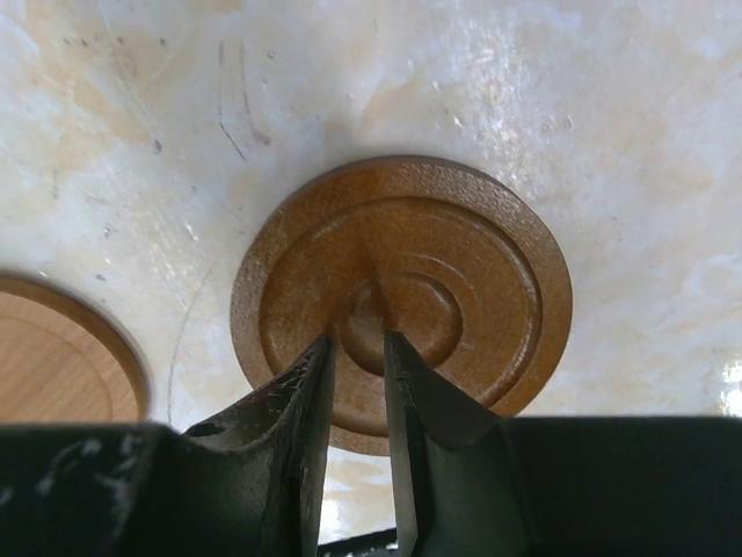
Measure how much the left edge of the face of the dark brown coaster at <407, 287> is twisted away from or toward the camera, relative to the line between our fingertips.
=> 2° away
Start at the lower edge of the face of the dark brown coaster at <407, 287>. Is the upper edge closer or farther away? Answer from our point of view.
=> Closer
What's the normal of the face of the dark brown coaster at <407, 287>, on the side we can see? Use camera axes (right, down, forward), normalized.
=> (-0.03, 0.42, -0.91)
